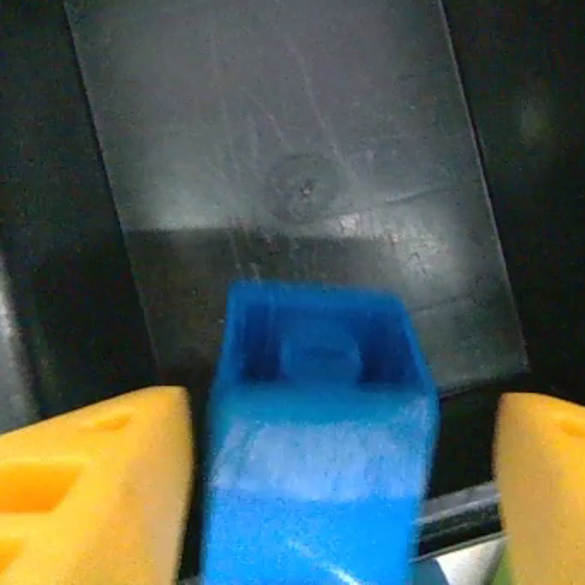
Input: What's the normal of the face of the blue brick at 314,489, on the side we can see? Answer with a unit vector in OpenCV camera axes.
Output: x=0.03, y=0.10, z=-0.99
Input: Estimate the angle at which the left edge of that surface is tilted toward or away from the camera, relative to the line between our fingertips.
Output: 6° toward.
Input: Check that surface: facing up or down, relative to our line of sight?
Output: Down.
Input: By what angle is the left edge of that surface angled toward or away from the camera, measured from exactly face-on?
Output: 4° toward.
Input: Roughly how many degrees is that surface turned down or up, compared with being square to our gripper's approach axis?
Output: 30° up.
